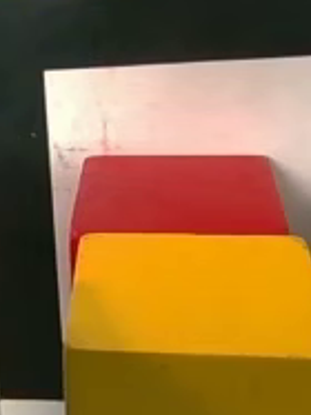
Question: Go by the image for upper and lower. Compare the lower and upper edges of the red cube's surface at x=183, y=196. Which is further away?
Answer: upper

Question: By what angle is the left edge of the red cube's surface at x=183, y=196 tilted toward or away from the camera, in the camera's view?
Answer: toward by 4°

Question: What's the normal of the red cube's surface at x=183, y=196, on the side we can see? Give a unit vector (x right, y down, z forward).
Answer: x=0.01, y=-0.90, z=-0.43

